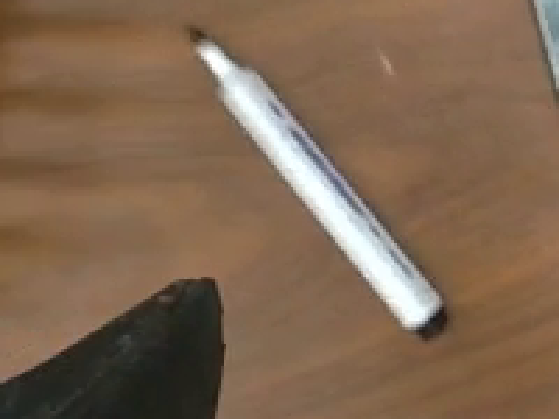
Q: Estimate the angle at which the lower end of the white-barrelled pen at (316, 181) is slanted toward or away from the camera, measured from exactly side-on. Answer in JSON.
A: {"direction": "away", "degrees": 1}
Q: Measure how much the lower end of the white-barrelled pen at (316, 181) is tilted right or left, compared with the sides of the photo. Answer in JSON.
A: {"direction": "right", "degrees": 39}
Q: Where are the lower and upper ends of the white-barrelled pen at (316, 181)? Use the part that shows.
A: (438, 332) and (191, 27)
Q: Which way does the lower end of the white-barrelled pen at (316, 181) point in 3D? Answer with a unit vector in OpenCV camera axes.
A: x=0.63, y=0.78, z=0.01
